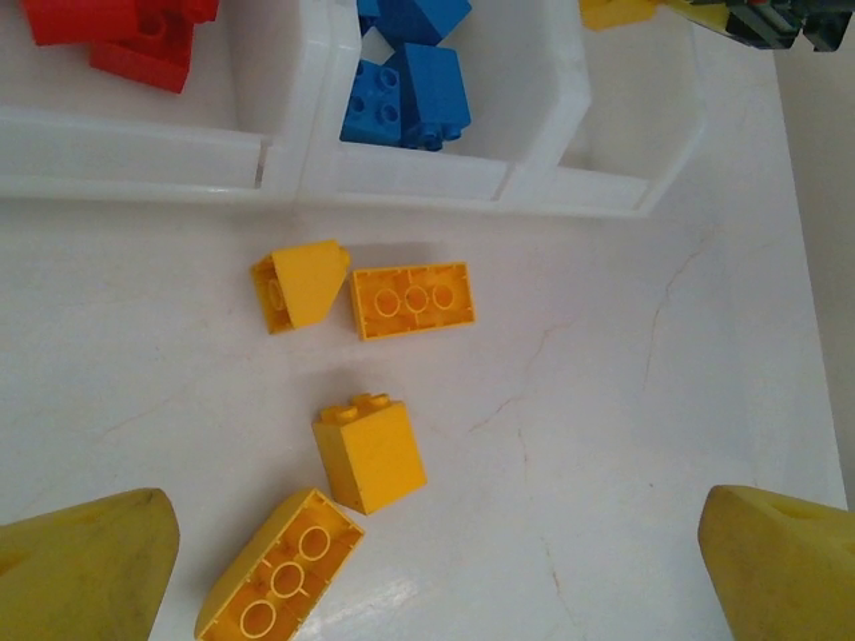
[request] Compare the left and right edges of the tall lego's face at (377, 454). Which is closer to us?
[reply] left
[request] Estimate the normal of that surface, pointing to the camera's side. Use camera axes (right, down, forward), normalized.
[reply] x=0.54, y=-0.13, z=-0.83
